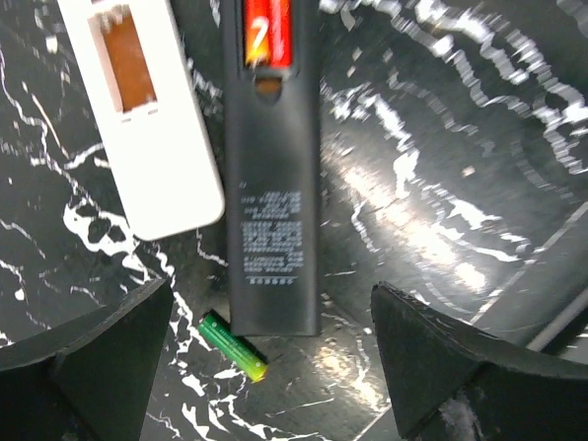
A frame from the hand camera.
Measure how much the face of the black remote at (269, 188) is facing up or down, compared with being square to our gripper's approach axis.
41° up
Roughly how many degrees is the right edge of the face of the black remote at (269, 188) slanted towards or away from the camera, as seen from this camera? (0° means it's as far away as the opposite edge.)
5° towards the camera
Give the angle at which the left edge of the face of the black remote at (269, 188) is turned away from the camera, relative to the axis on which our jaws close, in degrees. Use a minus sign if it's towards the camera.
5
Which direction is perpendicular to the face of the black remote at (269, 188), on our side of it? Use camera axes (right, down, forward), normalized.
[-0.03, 0.10, -0.99]
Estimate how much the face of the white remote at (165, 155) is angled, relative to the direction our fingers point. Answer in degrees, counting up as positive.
39
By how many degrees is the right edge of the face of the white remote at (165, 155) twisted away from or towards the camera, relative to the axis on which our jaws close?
1° towards the camera
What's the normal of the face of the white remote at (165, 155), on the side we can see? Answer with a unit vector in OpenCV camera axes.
[0.03, 0.12, -0.99]
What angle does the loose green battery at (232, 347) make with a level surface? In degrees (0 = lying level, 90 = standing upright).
2°
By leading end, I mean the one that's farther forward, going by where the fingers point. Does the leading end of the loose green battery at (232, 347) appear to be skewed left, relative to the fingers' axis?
Yes
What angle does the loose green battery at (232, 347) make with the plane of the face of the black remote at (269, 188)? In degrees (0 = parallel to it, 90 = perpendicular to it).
3°
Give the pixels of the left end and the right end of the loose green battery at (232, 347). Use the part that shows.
(201, 318) and (264, 377)
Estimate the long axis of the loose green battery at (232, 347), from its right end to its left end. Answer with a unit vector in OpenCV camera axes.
[-0.74, -0.68, 0.01]
